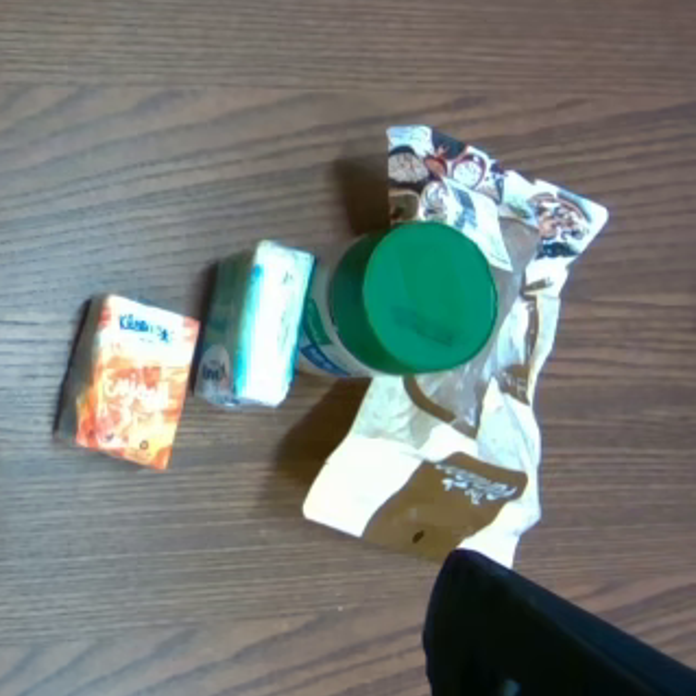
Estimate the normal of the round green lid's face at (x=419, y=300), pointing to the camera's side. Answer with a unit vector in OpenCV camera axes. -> [0.57, -0.06, -0.82]
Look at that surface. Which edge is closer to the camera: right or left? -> left
